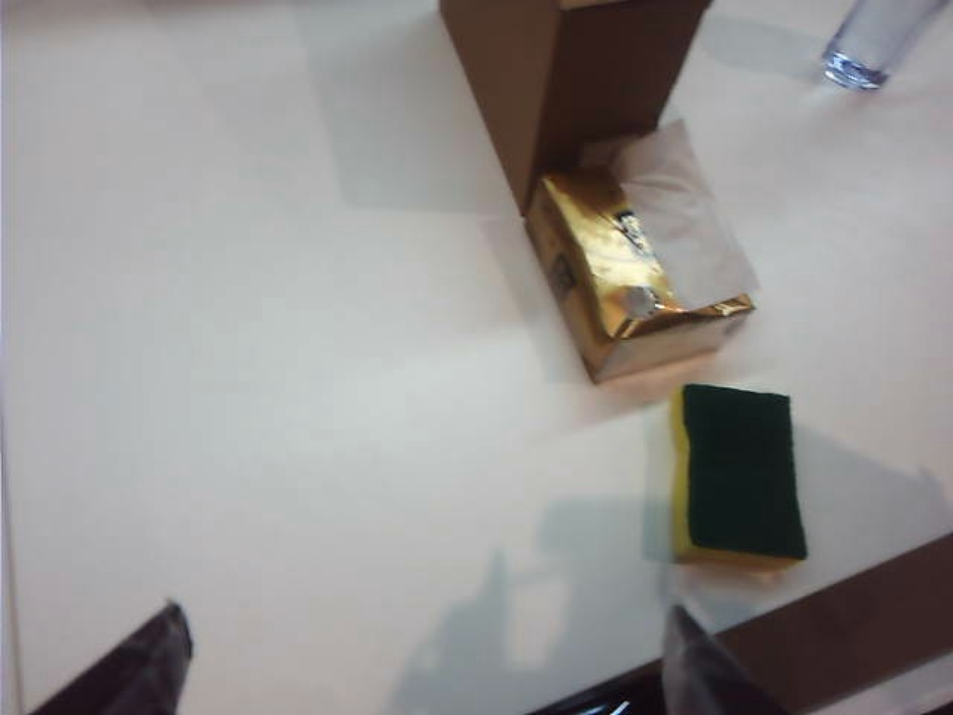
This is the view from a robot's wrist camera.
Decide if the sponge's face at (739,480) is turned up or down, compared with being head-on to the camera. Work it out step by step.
Normal (right, down, forward): (0.13, -0.45, -0.88)
Result: up
